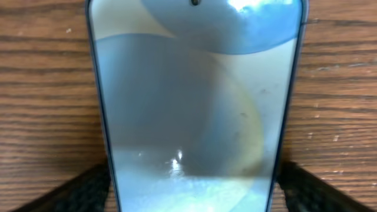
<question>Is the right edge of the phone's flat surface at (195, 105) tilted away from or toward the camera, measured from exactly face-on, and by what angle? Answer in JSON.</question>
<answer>{"direction": "away", "degrees": 2}</answer>
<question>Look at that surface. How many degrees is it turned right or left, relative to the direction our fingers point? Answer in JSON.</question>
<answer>{"direction": "none", "degrees": 0}</answer>
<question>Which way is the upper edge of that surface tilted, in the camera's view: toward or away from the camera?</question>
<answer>toward</answer>
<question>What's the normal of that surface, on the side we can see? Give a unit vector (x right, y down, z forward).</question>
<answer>(0.00, 0.31, -0.95)</answer>
